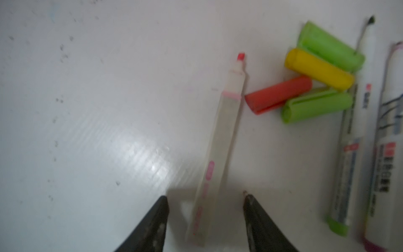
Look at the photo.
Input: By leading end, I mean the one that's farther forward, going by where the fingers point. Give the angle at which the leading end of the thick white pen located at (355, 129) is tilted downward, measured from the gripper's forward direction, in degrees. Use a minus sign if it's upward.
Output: -61
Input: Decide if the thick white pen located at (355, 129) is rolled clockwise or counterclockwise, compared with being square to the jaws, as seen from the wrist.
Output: CW
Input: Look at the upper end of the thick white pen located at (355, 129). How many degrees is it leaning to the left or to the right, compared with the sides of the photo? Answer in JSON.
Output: {"direction": "right", "degrees": 9}
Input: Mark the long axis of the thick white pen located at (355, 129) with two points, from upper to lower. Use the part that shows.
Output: (374, 15) and (337, 234)
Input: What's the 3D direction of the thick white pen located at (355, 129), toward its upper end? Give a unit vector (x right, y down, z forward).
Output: [0.22, -0.98, 0.01]
